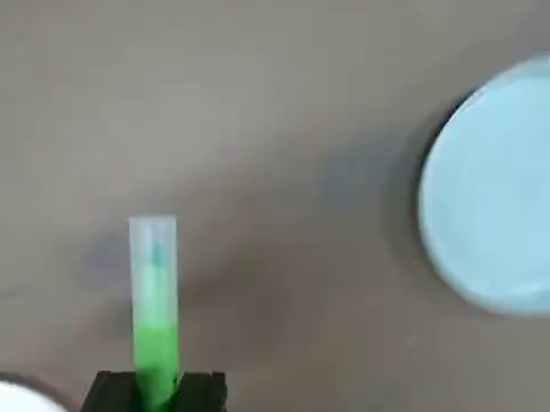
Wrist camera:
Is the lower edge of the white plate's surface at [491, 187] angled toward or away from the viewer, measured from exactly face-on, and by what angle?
3° away from the viewer
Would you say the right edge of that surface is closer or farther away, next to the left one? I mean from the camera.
farther away
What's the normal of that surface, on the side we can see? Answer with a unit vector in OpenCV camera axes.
x=0.22, y=0.06, z=-0.97
